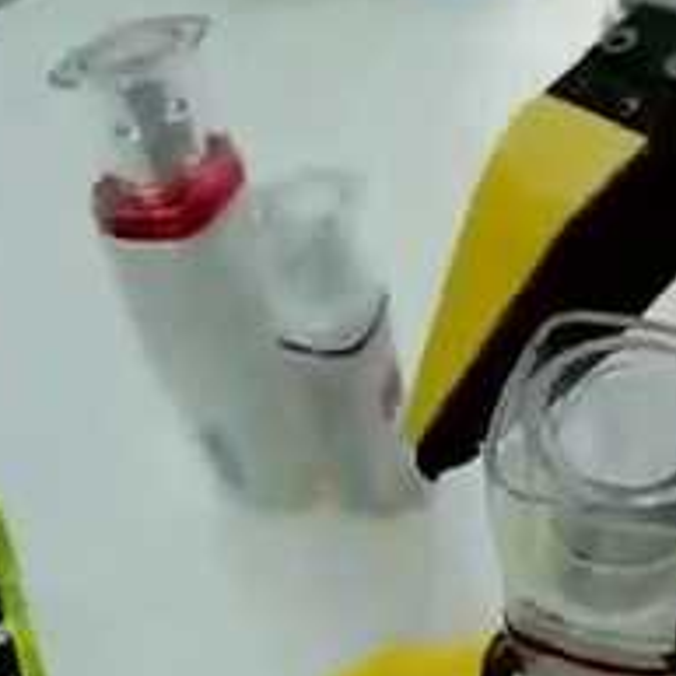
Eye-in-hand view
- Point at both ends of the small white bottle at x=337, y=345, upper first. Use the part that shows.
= x=293, y=175 and x=389, y=513
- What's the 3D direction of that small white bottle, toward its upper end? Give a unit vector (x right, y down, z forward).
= x=-0.22, y=-0.79, z=-0.58
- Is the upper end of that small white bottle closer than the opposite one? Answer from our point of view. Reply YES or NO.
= YES
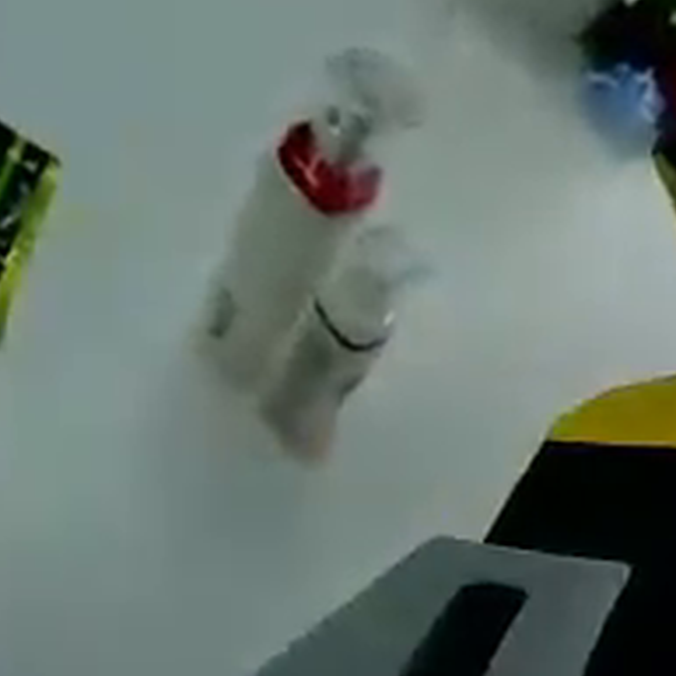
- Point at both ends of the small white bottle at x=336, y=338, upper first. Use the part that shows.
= x=397, y=233 and x=280, y=445
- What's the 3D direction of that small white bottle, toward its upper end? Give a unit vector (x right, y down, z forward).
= x=0.40, y=-0.63, z=-0.67
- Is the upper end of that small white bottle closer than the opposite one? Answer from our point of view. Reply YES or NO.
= YES
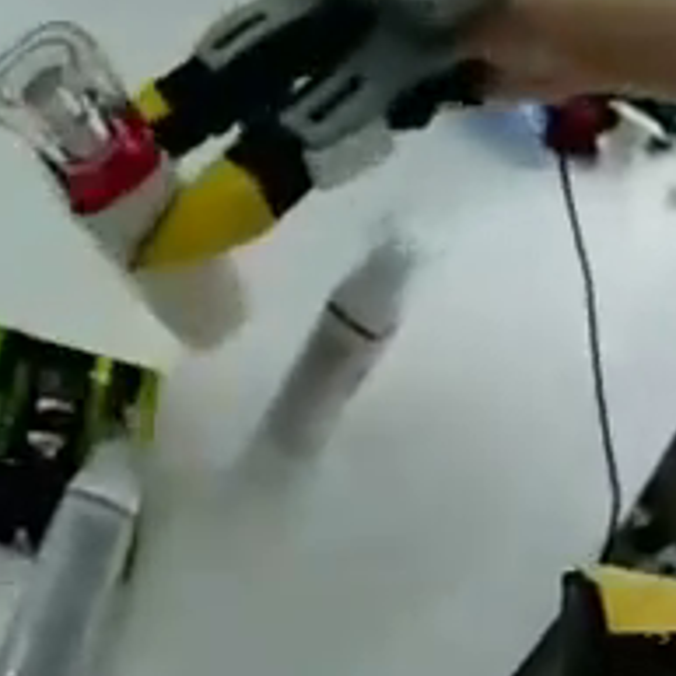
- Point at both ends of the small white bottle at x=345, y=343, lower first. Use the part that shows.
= x=279, y=447 and x=407, y=238
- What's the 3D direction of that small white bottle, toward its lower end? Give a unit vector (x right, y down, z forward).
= x=-0.43, y=0.72, z=0.55
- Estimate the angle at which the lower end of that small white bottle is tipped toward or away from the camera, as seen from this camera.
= away by 34°
